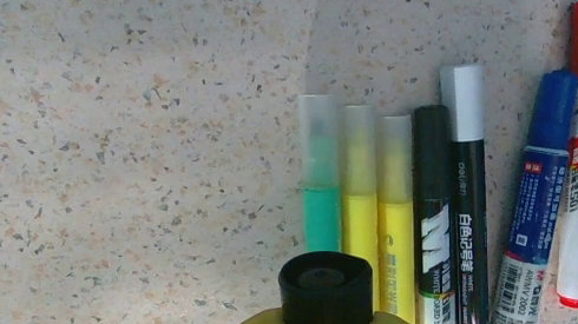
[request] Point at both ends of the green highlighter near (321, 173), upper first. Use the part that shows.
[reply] (318, 94) and (325, 252)
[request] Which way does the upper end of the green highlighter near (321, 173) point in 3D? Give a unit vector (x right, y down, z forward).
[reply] x=-0.05, y=-0.99, z=-0.12
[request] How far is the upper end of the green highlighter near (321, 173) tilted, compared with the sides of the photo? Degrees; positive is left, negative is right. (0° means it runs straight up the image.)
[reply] 3
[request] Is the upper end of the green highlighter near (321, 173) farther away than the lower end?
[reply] No
